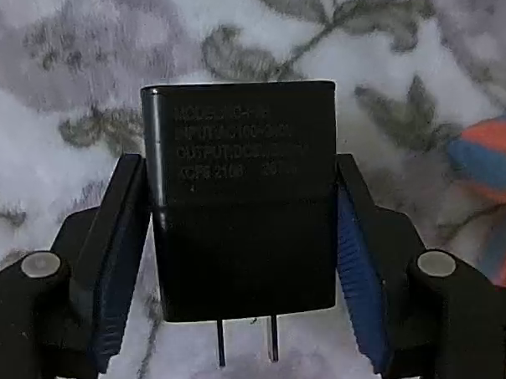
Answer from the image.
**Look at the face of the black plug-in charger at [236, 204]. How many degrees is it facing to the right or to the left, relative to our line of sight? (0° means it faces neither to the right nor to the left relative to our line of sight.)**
to the right by 6 degrees

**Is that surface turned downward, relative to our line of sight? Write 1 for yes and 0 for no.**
1

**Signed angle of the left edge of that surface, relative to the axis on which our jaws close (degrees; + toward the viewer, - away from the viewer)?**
5

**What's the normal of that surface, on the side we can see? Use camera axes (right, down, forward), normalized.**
x=0.14, y=0.18, z=-0.97

